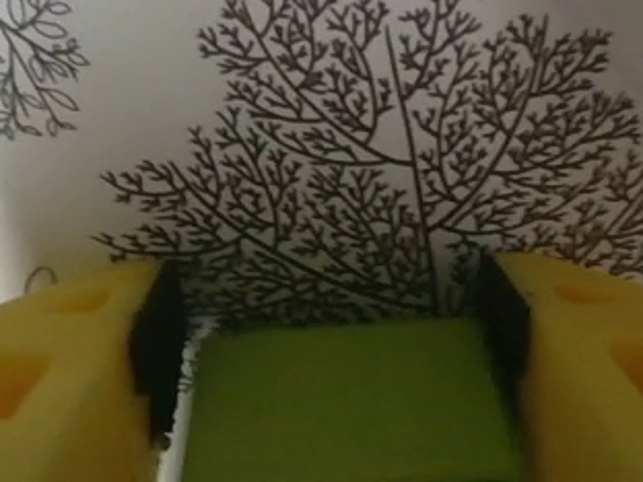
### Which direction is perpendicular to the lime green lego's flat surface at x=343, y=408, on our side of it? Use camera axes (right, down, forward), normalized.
x=-0.01, y=-0.78, z=-0.63

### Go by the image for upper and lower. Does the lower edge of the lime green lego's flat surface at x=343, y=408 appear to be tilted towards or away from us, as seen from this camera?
Towards us.

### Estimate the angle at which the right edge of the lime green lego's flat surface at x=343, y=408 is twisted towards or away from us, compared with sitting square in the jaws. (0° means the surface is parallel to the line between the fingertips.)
0°.

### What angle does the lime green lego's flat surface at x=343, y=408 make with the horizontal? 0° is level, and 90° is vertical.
89°.

